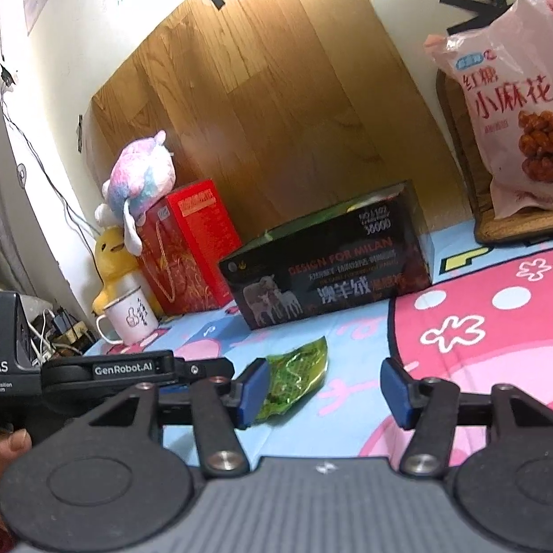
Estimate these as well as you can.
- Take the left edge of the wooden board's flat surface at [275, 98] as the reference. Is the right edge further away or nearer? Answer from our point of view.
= nearer
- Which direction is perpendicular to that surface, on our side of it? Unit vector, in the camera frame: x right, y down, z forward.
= x=-0.51, y=0.45, z=-0.73
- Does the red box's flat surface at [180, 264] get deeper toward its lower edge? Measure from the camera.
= yes
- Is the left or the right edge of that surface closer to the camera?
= right
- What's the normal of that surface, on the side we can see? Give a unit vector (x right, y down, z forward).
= x=-0.57, y=0.45, z=-0.69
